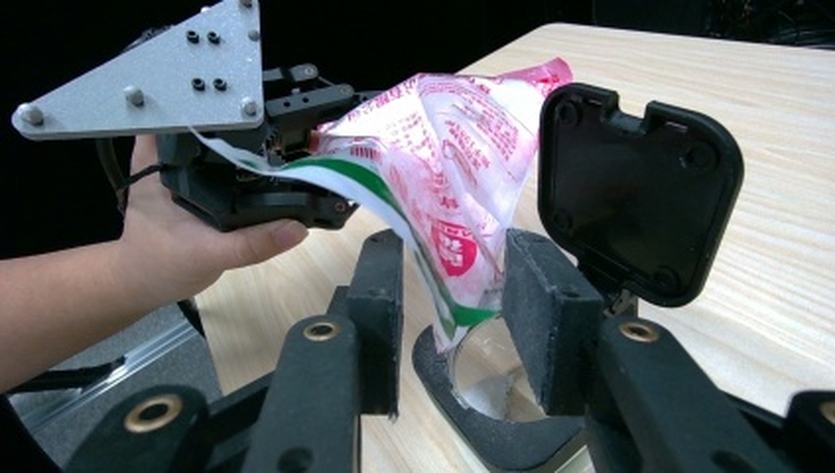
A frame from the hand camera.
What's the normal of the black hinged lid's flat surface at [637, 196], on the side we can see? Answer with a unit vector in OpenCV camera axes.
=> [-0.85, 0.40, -0.35]
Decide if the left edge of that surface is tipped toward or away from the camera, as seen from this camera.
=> Away
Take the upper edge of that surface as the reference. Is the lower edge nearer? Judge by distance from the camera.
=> No
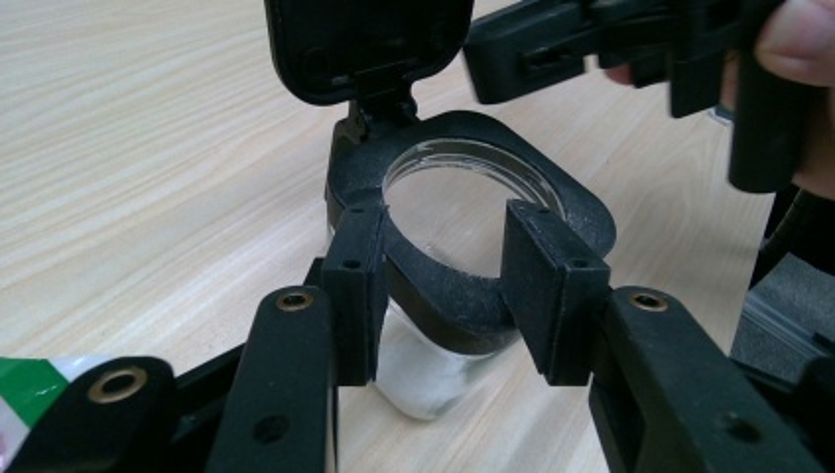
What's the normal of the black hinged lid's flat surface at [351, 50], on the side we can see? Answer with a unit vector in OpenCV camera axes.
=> [0.25, 0.64, -0.73]
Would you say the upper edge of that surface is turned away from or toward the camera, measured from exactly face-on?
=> Toward
